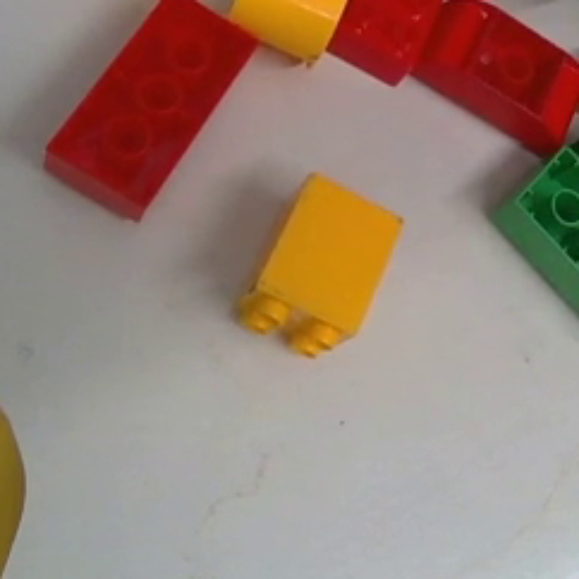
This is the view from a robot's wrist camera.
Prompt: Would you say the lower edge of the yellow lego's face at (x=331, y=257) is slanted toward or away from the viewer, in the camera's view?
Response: Toward.

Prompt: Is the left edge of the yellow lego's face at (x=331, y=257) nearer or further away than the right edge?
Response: Nearer.

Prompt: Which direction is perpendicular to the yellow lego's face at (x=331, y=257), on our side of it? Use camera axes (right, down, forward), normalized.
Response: (0.22, -0.17, -0.96)

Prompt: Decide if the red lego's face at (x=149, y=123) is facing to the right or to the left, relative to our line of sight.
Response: Right.

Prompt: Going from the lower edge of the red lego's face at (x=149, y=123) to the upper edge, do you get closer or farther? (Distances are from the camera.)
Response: Farther.

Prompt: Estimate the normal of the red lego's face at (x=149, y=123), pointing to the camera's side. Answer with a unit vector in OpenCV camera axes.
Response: (0.31, -0.12, -0.94)

